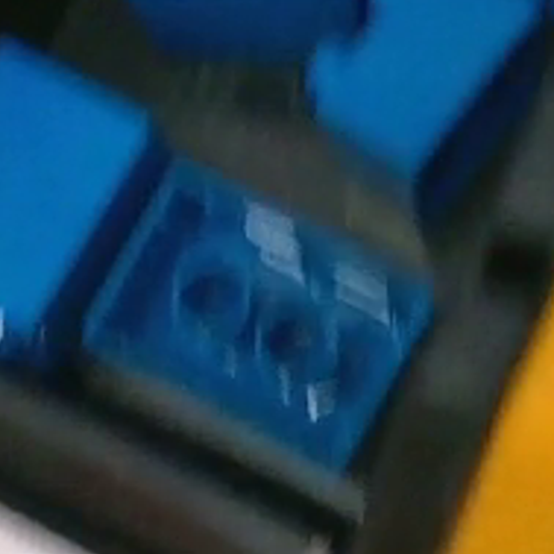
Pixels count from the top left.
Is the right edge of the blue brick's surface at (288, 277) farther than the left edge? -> No.
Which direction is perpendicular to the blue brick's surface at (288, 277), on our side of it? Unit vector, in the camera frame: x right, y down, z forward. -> (-0.23, -0.20, -0.95)
